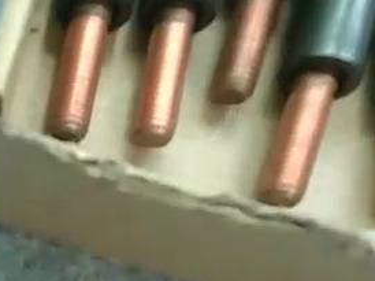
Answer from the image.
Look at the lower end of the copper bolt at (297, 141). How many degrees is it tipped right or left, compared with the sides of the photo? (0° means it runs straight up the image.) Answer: left by 18 degrees
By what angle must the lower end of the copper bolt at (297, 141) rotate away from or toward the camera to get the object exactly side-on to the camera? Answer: turn it away from the camera by 25 degrees
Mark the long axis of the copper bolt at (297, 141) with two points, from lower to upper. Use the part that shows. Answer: (276, 205) and (320, 72)
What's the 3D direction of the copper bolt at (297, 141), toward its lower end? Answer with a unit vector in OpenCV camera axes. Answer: (-0.26, 0.88, -0.40)
